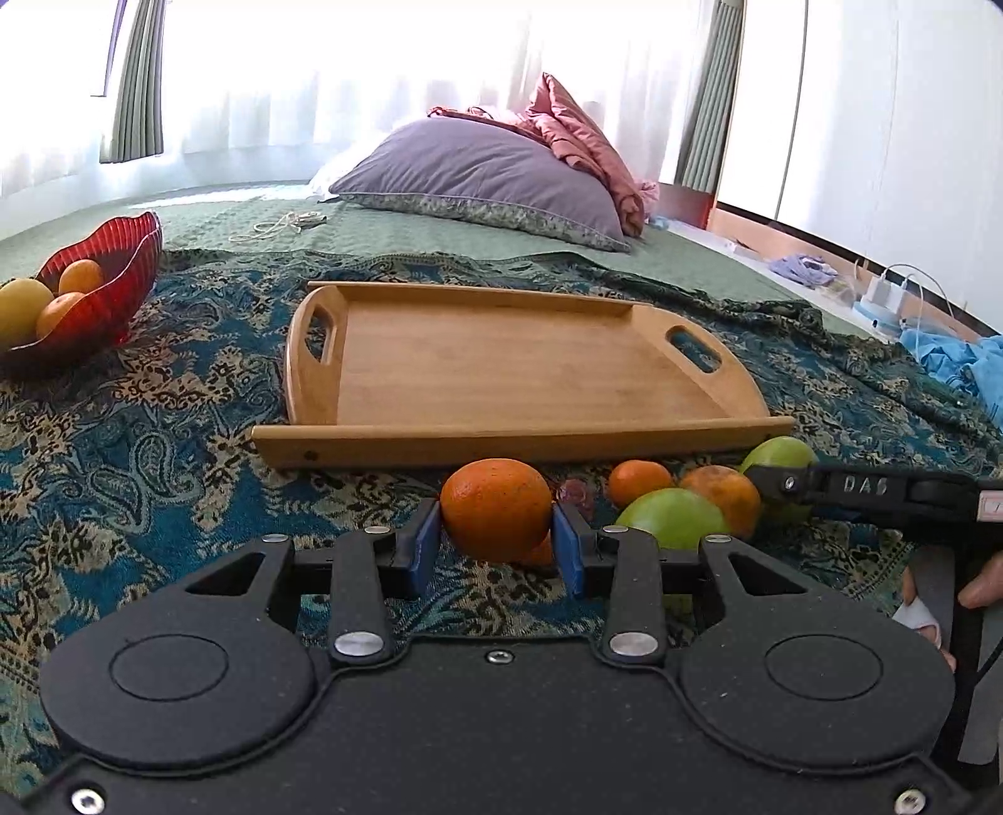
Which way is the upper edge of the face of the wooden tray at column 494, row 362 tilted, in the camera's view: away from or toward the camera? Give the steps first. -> Normal (right, down, forward): [0.15, -0.83, -0.53]
Result: away
